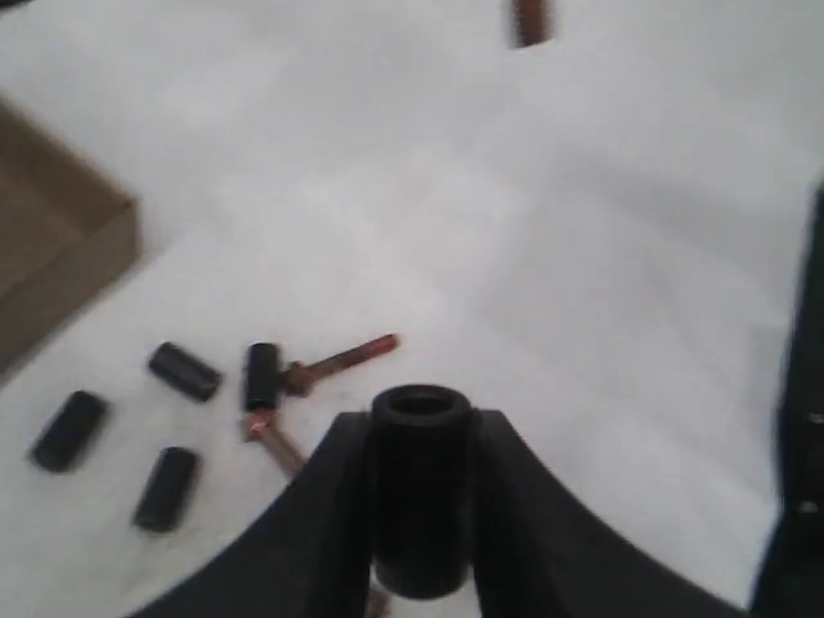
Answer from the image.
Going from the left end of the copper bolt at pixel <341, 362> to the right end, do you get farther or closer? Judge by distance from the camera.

Farther

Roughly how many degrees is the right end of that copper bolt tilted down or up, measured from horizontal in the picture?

22° up

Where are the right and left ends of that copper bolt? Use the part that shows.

<399, 339> and <282, 385>

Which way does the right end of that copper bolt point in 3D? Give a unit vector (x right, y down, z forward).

[0.75, -0.27, 0.61]

